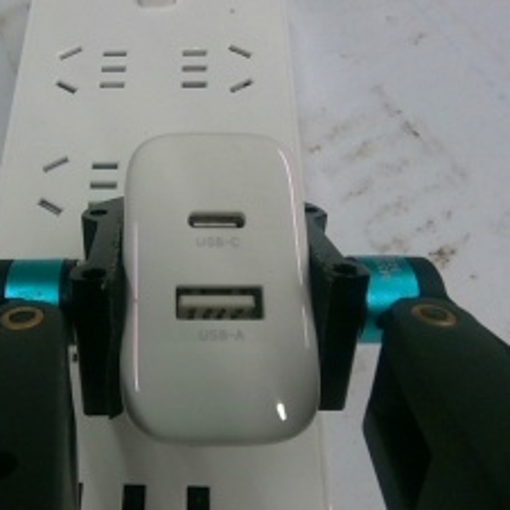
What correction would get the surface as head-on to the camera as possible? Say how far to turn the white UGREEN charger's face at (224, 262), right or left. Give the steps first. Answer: Normal (right, down, forward): [0.12, -0.33, -0.94]
Result: Turn it left by 4 degrees
